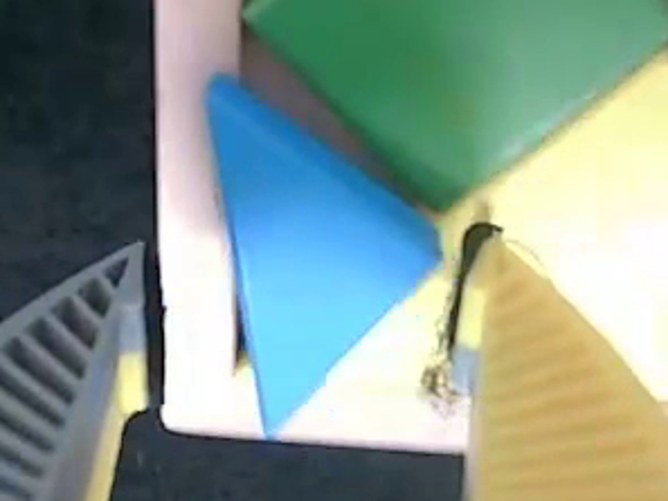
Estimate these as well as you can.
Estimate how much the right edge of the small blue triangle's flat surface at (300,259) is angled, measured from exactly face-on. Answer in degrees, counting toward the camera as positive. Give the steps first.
Normal (right, down, forward): [0.03, 0.51, -0.86]
Result: 0
